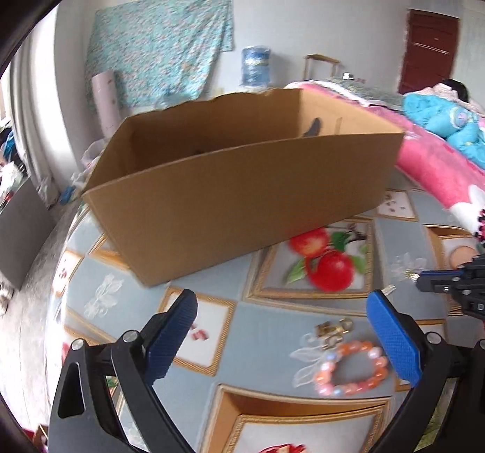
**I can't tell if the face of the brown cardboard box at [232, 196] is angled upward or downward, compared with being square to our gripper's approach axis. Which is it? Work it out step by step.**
Normal (right, down, forward): x=0.34, y=0.68, z=-0.65
Fingers: x=0.16, y=-0.23, z=0.96
Result: downward

